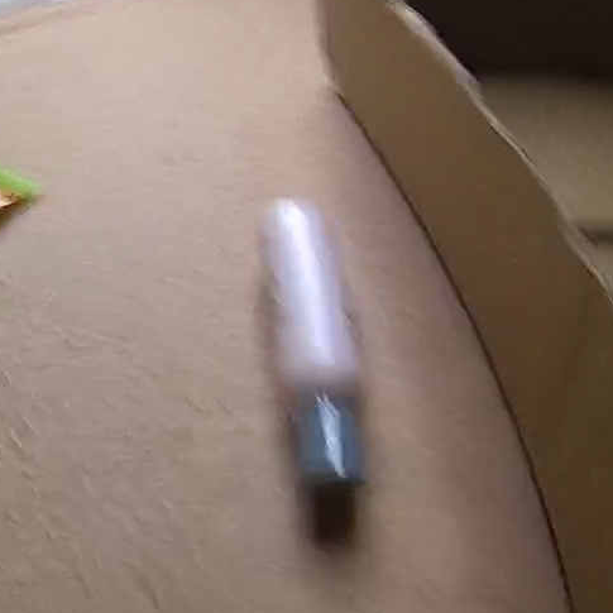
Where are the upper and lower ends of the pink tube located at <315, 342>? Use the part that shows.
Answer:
<286, 199> and <334, 488>
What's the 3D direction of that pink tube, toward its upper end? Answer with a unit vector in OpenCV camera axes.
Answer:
(-0.12, -0.83, 0.55)
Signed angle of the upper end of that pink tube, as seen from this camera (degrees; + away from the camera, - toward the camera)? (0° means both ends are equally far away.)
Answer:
32
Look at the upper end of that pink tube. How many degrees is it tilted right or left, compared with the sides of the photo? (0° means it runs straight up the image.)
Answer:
Left by 9 degrees
